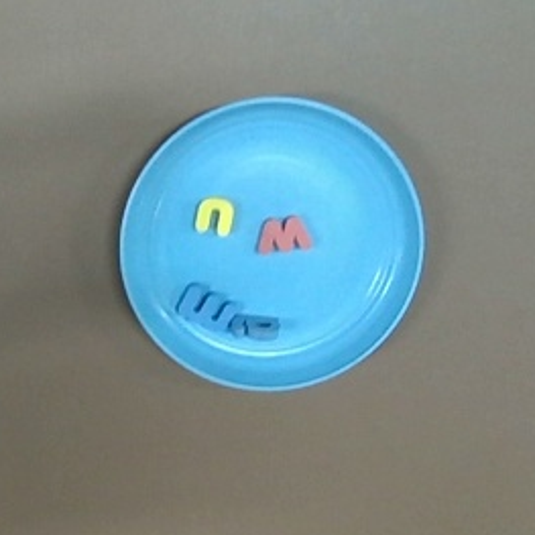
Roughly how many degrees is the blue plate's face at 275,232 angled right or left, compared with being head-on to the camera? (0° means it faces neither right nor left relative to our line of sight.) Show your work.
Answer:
Normal (right, down, forward): [0.08, 0.27, -0.96]
Result: 5° right
